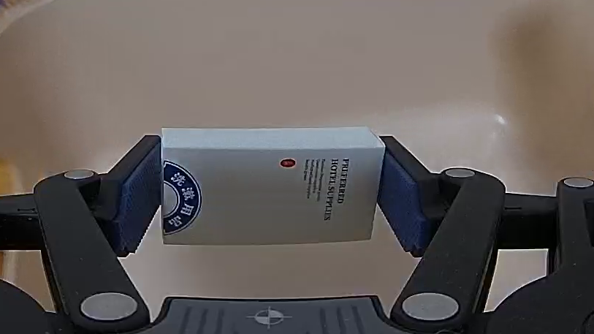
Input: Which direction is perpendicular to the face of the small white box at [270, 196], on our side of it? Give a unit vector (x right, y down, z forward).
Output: [0.13, 0.49, -0.86]
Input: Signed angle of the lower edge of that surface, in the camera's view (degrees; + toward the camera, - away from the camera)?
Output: -32
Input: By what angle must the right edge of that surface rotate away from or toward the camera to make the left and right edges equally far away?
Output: turn it 6 degrees toward the camera
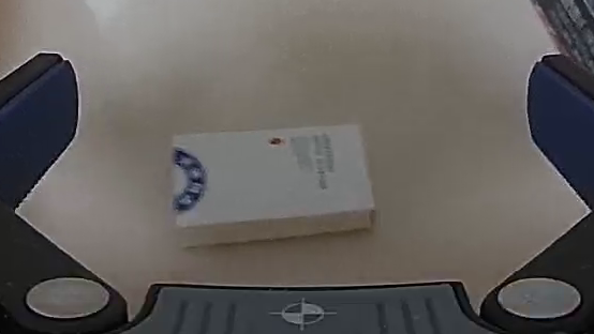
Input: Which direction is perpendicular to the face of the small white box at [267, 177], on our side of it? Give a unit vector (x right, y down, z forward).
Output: [0.02, -0.33, -0.94]
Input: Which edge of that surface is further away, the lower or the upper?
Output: the upper edge
